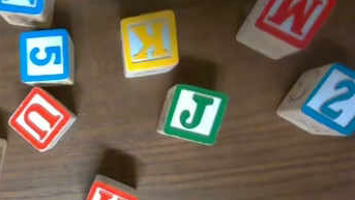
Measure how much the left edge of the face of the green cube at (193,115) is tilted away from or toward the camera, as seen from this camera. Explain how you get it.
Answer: Normal (right, down, forward): x=0.15, y=-0.07, z=-0.99
Result: toward the camera by 11 deg
